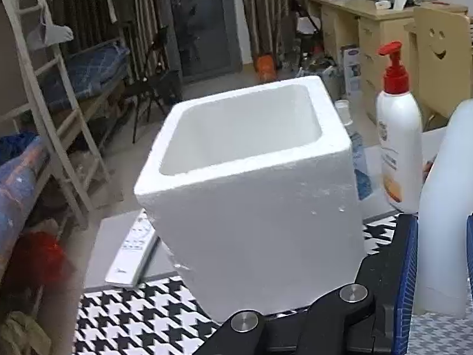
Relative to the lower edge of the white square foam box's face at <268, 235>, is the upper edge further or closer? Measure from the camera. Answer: closer
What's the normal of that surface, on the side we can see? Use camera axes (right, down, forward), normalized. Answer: x=-0.04, y=0.53, z=-0.84
